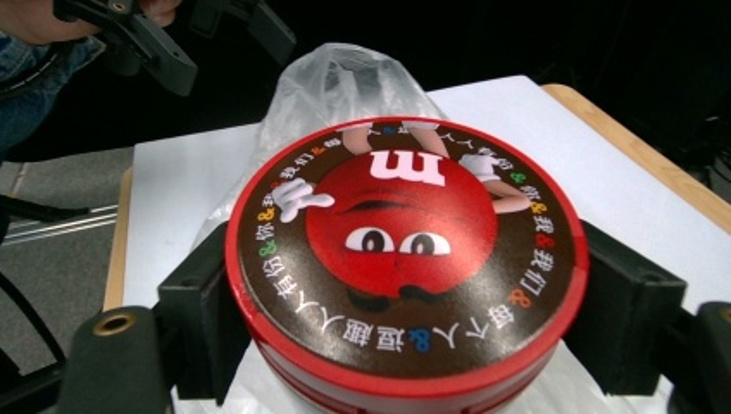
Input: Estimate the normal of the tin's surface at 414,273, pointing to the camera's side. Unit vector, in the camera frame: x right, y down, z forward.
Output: x=-0.01, y=-0.68, z=-0.74
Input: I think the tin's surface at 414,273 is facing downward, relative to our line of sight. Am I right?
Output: no
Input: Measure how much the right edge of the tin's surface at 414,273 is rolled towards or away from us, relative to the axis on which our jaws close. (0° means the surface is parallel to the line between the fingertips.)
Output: 1° towards
